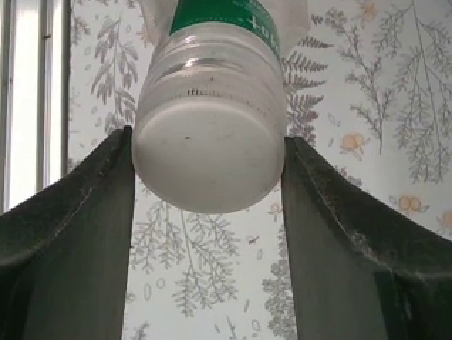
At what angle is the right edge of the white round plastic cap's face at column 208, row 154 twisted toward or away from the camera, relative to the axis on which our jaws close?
toward by 2°
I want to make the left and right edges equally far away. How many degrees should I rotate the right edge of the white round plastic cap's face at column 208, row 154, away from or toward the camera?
turn it away from the camera by 3°
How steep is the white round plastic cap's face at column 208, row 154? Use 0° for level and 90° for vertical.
43°
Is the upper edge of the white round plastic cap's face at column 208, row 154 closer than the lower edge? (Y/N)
Y
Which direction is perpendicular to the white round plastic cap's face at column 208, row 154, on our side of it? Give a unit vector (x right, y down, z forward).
[-0.02, 0.62, -0.78]
